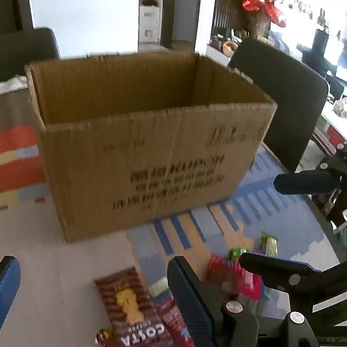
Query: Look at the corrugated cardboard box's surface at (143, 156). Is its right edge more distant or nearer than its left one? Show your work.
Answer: Normal (right, down, forward): x=0.44, y=0.70, z=-0.56
Result: More distant
